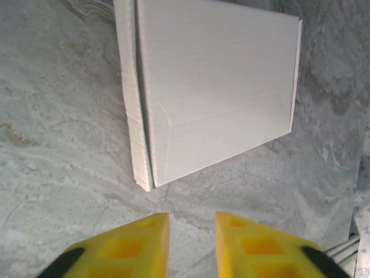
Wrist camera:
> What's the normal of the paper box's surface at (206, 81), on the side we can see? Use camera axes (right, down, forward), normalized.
[0.63, 0.19, -0.76]
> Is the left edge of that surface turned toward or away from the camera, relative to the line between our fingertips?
Toward.
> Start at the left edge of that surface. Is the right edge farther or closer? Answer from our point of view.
Farther.
